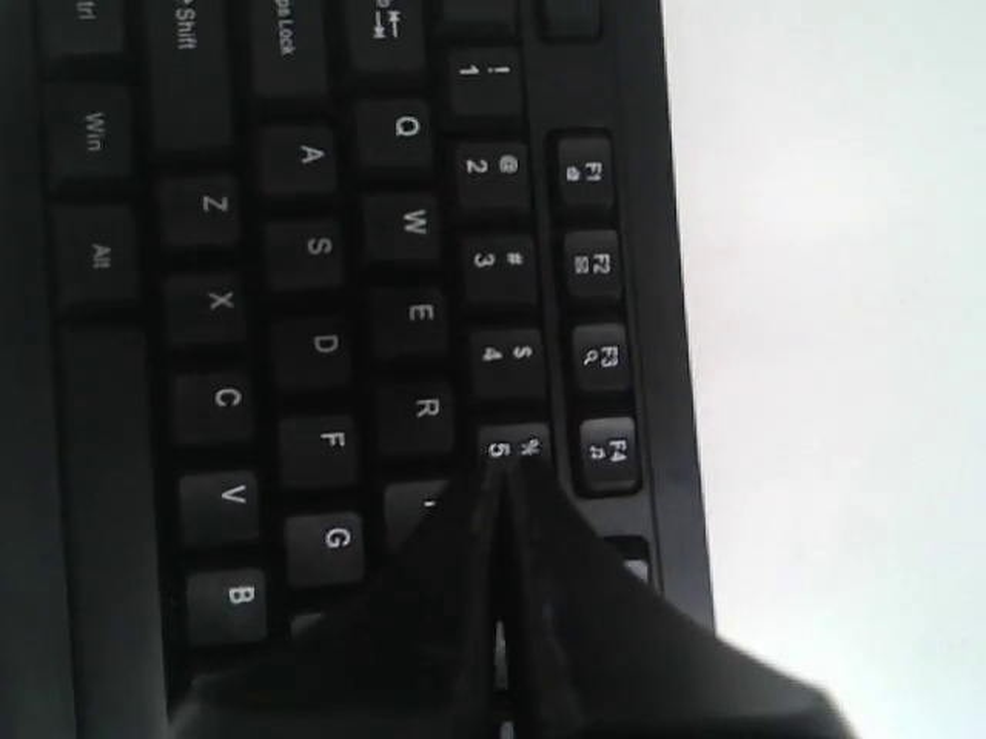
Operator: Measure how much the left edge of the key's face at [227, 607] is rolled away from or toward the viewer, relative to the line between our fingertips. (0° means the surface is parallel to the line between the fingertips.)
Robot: Toward the viewer by 5°.
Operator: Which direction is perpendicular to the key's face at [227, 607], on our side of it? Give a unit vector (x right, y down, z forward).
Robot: x=0.12, y=-0.01, z=-0.99
